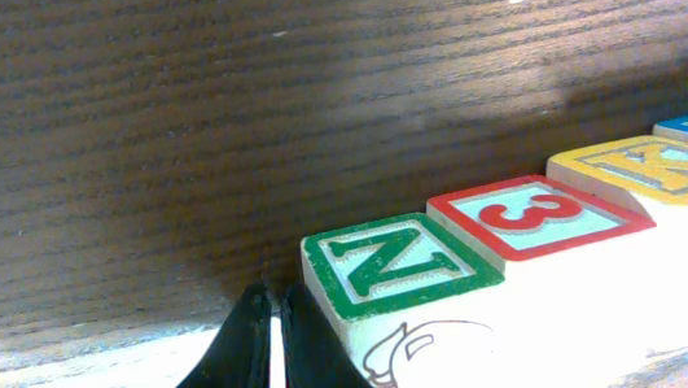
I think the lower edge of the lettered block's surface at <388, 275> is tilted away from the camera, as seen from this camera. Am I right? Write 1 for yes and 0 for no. 0
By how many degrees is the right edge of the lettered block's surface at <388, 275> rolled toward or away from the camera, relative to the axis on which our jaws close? Toward the camera by 7 degrees.
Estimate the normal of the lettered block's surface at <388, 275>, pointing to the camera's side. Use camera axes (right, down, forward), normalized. x=-0.05, y=-0.89, z=-0.46
